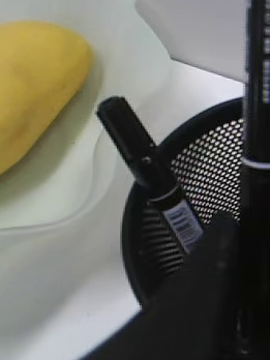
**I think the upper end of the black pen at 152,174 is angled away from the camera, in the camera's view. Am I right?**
no

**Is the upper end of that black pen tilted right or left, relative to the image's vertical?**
left

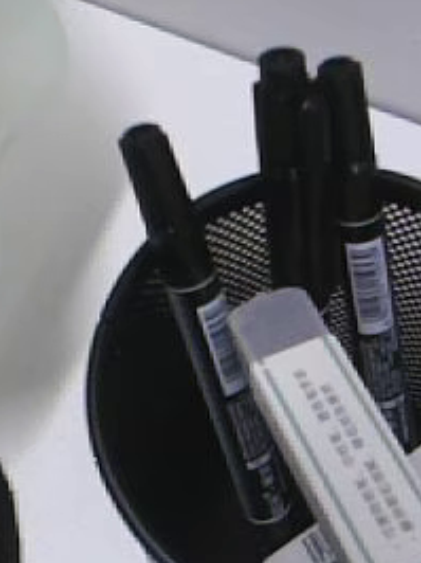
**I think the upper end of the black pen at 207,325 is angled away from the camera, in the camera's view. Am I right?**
no

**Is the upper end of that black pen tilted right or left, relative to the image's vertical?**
left

